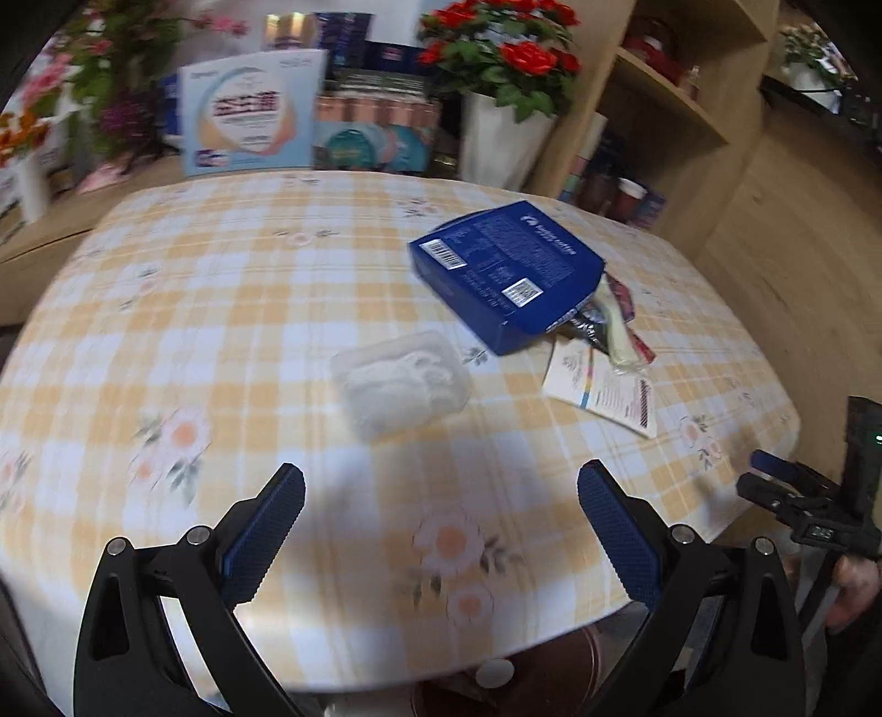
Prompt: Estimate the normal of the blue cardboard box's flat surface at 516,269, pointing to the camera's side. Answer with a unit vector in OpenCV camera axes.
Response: (0.08, -0.48, -0.87)

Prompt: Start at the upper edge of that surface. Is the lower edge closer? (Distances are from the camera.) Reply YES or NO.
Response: YES

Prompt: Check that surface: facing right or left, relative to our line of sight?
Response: Right.

